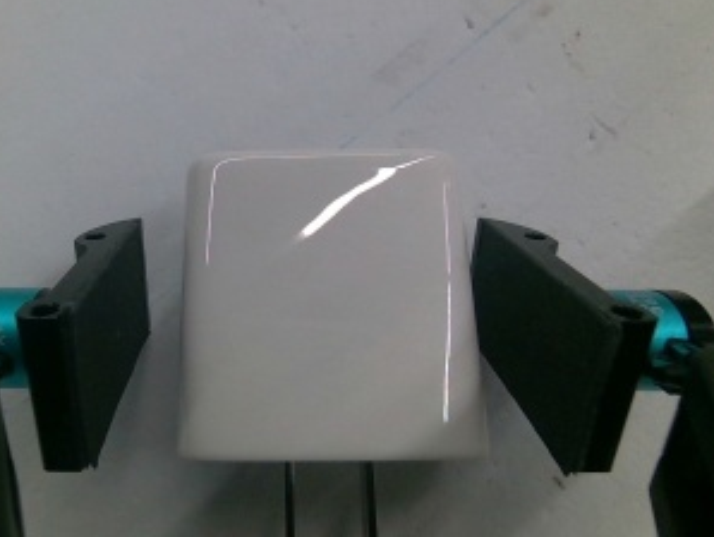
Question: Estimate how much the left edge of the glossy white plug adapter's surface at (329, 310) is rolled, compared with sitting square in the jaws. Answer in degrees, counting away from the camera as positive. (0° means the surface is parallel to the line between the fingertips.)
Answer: 2

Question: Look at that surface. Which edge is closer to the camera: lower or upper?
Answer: lower

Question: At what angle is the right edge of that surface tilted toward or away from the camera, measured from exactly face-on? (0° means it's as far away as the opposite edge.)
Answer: away by 5 deg

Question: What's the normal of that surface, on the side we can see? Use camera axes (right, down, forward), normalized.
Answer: (0.13, -0.25, -0.96)

